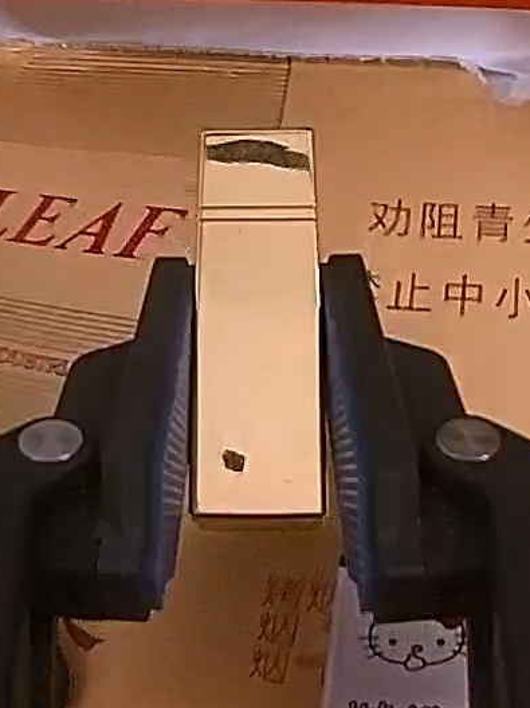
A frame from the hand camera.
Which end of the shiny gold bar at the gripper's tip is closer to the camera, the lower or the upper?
The lower end
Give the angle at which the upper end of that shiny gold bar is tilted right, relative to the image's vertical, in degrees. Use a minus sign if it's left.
0
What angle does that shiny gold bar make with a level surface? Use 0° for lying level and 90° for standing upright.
1 degree
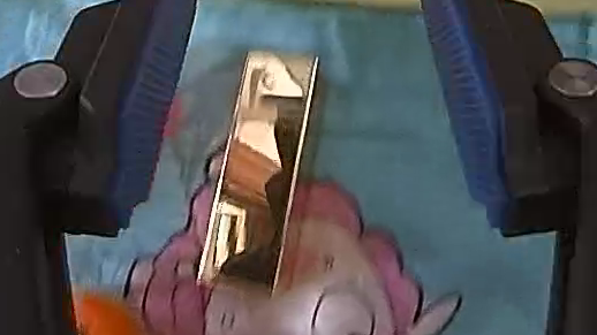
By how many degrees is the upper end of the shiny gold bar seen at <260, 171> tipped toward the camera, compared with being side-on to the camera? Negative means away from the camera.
-5
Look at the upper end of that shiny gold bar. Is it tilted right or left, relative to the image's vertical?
Right
